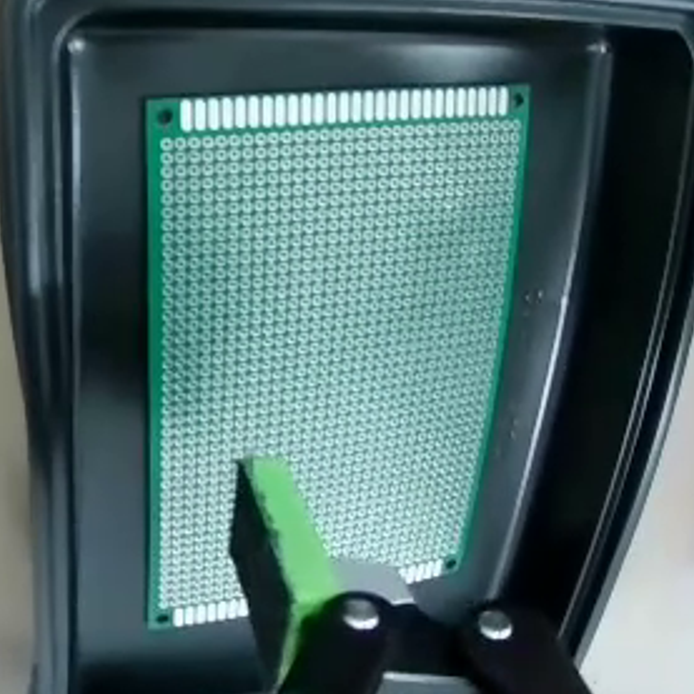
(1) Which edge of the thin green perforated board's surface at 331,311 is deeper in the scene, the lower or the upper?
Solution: The lower edge
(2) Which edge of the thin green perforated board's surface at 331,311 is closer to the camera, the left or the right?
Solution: The left edge
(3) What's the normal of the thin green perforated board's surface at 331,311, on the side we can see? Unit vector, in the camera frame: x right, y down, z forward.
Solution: [0.40, 0.42, -0.82]
